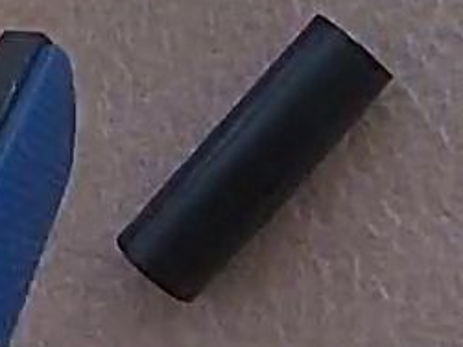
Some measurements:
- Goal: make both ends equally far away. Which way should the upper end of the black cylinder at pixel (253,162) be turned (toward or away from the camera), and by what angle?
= turn it away from the camera by 4°
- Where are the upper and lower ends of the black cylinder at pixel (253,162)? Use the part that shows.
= (360,43) and (144,279)
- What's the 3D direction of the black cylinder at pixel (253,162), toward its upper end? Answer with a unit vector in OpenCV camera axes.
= x=0.67, y=-0.74, z=-0.09
